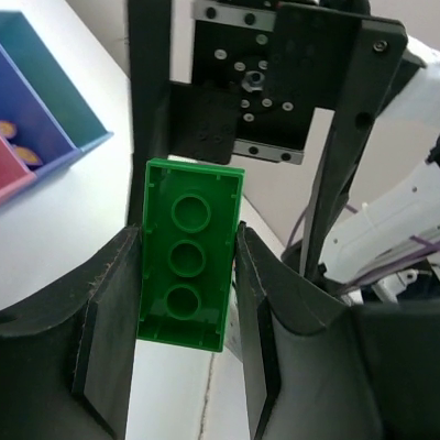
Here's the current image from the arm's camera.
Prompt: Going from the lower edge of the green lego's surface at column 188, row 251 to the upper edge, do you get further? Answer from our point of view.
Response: No

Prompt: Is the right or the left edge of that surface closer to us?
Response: Right

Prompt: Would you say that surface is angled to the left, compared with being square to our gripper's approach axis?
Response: Yes

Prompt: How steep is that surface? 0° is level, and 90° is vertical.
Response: 79 deg

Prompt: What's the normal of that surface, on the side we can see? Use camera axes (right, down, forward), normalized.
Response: [-0.09, 0.27, -0.96]

